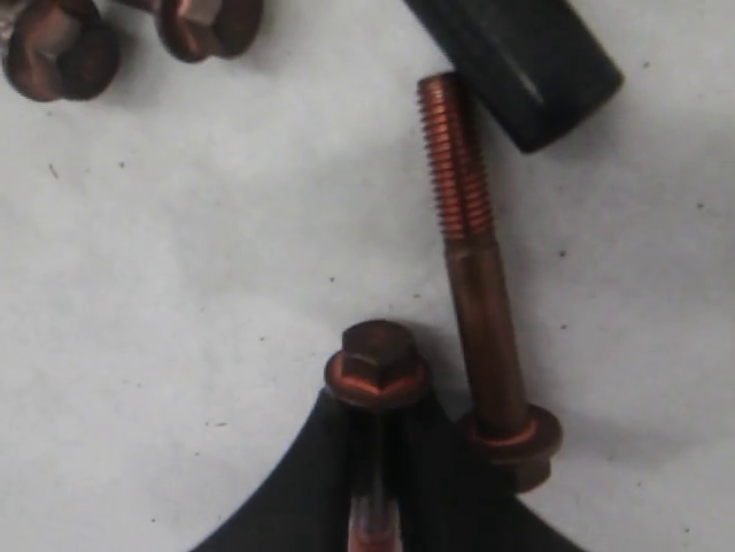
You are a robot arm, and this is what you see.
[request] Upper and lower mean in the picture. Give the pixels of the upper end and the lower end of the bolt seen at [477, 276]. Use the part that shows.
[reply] [442, 74] and [516, 492]
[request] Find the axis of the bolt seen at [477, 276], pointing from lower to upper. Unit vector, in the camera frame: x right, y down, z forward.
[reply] (-0.21, -0.95, -0.24)
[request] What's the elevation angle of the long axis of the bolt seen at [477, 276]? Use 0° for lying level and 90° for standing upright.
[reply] 5°.
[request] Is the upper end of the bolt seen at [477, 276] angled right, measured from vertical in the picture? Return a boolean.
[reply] False
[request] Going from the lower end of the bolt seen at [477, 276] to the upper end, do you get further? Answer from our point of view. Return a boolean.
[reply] False
